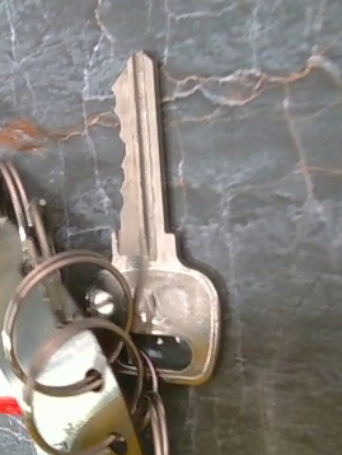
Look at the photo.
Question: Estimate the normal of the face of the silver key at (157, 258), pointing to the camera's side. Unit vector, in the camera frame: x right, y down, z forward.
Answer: x=-0.48, y=0.08, z=-0.87

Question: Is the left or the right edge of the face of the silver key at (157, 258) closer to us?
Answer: The right edge

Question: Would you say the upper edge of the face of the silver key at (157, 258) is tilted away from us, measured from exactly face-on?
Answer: No

